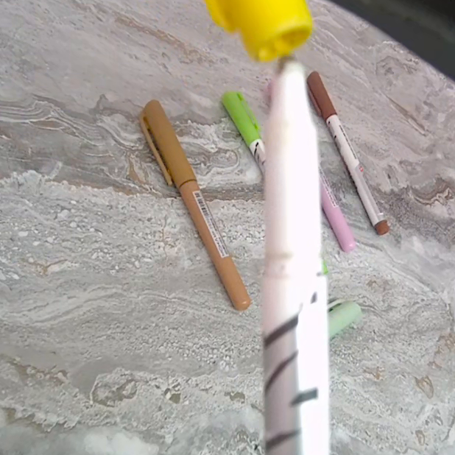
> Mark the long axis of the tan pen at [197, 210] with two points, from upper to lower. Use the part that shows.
[144, 103] and [246, 308]
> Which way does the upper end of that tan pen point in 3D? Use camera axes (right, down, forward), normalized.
(-0.44, -0.84, 0.33)
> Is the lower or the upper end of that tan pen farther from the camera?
upper
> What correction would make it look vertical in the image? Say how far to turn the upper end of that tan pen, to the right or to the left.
turn it right by 26 degrees
